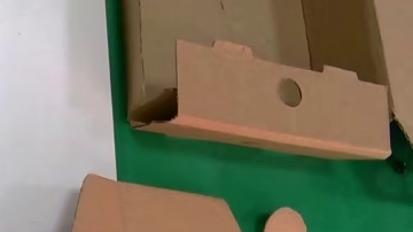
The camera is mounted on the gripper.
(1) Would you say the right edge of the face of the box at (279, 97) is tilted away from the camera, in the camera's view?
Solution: Yep.
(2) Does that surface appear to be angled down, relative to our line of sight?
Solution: Nope.
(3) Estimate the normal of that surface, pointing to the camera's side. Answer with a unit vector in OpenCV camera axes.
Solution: [0.58, -0.36, -0.73]
